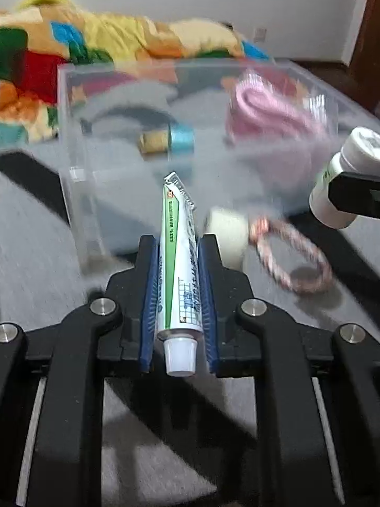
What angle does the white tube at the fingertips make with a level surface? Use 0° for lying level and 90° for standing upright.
3 degrees
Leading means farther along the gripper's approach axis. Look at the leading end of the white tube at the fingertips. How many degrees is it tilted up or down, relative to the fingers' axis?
19 degrees up
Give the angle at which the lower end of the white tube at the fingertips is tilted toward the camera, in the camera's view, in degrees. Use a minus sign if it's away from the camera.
40
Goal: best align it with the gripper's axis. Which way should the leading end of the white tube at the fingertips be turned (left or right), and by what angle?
turn it 1 degree right
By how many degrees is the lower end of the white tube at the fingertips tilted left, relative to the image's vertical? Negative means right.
-2
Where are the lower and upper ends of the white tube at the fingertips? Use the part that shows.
(182, 376) and (176, 172)
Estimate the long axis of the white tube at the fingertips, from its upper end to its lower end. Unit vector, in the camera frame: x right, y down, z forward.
[0.05, 0.77, -0.64]
